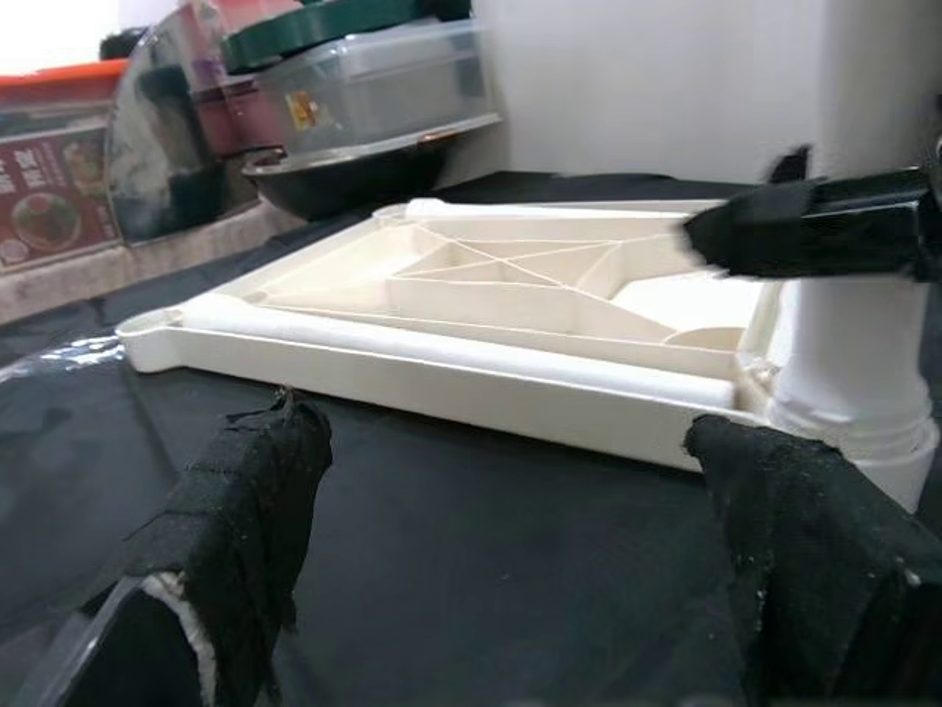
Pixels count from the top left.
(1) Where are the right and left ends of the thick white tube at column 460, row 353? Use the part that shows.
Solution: column 733, row 396 and column 181, row 309
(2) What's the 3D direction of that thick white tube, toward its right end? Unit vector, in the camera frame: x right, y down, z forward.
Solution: [0.80, 0.13, -0.59]
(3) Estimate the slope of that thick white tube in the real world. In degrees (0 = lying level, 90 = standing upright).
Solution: 1°
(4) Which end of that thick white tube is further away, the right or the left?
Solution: the left end
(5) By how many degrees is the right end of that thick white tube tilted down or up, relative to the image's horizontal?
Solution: 9° down
